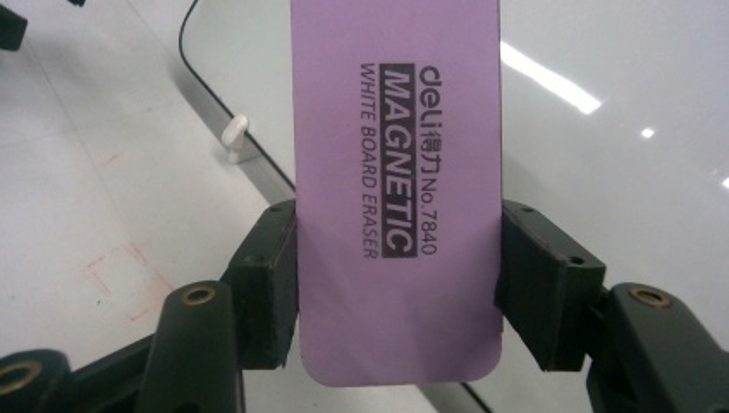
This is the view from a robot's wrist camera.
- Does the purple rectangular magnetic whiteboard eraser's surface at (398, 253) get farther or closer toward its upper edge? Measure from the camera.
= Closer.
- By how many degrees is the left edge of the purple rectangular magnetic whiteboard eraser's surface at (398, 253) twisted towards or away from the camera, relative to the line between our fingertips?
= 1° towards the camera.
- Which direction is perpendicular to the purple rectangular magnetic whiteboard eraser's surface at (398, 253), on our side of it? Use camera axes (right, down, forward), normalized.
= (0.03, 0.11, -0.99)
